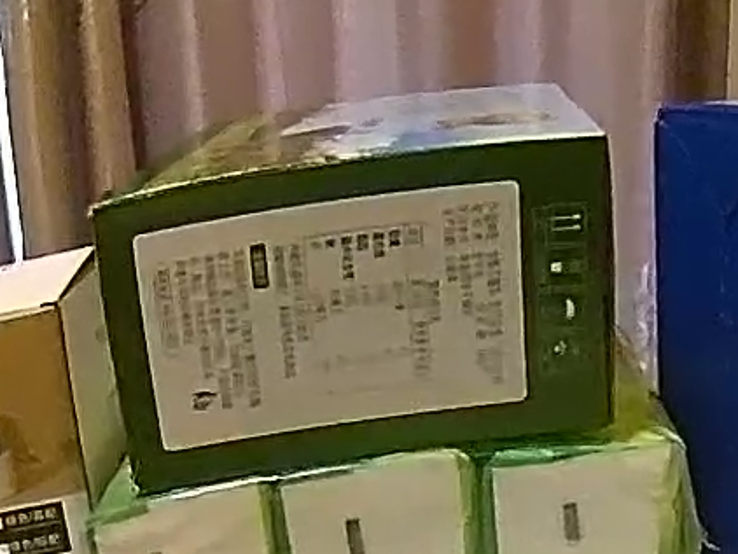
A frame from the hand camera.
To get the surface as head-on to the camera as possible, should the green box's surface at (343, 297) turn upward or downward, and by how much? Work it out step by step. Normal (right, down, forward): x=-0.05, y=0.20, z=-0.98
Result: turn it up by 12 degrees
